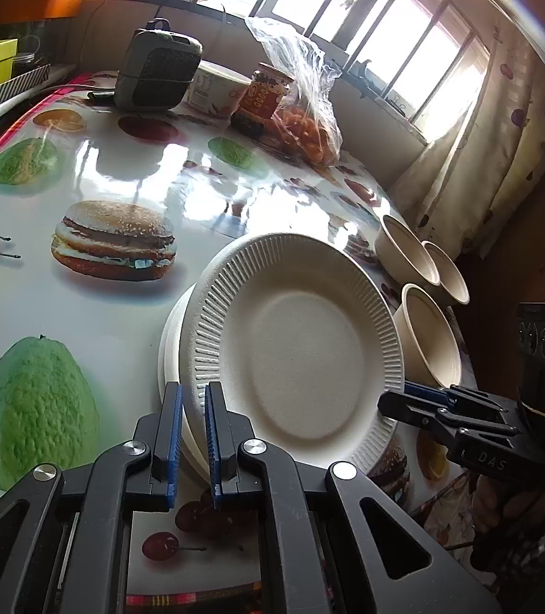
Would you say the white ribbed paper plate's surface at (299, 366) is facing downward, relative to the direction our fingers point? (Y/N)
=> N
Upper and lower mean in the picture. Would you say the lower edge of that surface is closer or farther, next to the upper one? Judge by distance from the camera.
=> closer
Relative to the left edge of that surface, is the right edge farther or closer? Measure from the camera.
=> farther
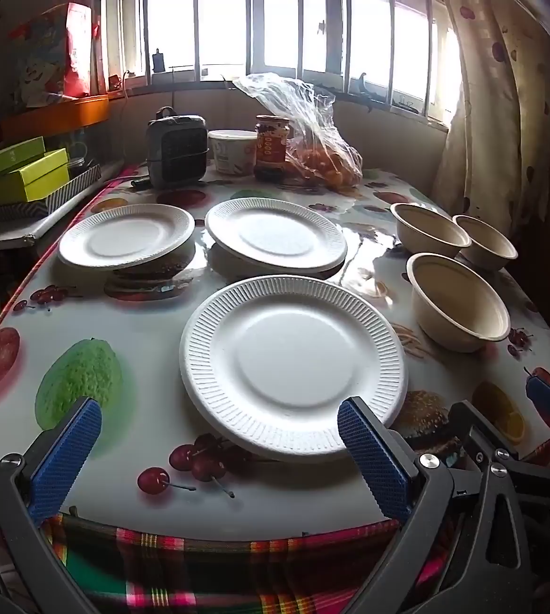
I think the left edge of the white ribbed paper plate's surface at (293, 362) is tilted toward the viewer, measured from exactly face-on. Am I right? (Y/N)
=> Y
